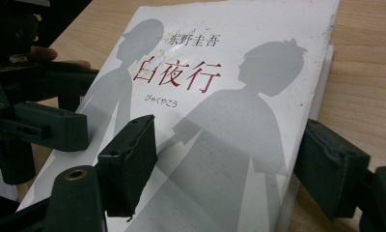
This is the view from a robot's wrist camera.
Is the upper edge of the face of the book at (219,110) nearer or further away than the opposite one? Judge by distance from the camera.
Further away
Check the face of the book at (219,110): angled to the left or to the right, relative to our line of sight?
Left
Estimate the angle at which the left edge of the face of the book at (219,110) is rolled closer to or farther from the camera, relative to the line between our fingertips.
24° farther
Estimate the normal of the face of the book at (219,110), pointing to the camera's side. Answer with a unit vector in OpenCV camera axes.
x=-0.44, y=-0.42, z=-0.79
